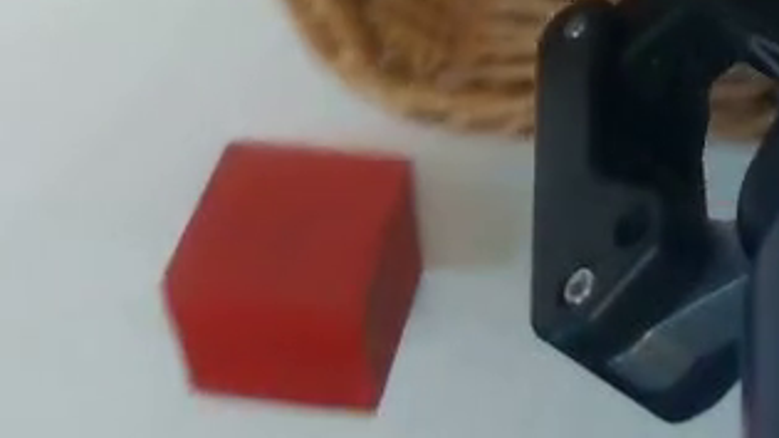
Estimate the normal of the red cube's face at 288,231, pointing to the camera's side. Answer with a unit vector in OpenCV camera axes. [-0.05, -0.59, -0.80]
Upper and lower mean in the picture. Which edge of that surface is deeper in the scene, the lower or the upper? Upper.
